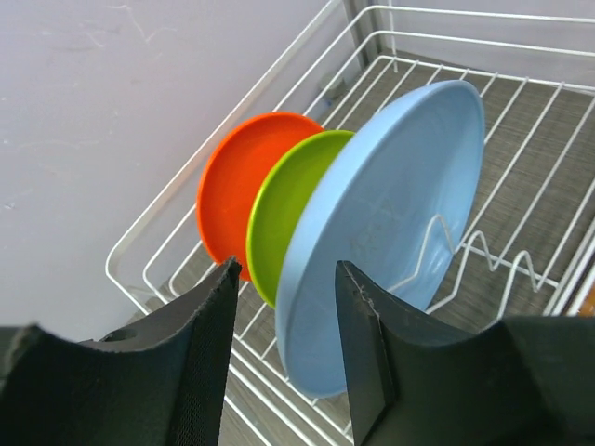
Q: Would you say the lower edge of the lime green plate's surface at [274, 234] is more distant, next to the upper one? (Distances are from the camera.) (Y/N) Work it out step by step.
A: Normal (right, down, forward): [0.68, 0.22, -0.70]
Result: Y
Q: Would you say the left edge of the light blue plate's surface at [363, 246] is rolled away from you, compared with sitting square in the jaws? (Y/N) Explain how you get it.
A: Normal (right, down, forward): [0.74, 0.34, -0.58]
Line between the fingertips: [1.00, 0.00, 0.01]
Result: N
